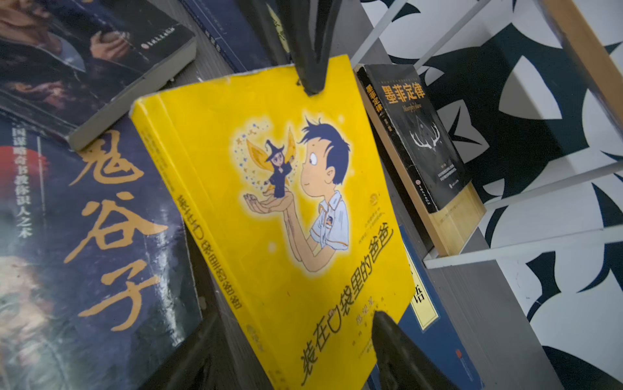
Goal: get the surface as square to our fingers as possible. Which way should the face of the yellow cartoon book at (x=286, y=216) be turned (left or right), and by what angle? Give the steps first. Normal (right, down, forward): (0.65, -0.05, -0.76)
Fingers: (-0.07, -0.44, 0.90)
Result: Turn it 40 deg left
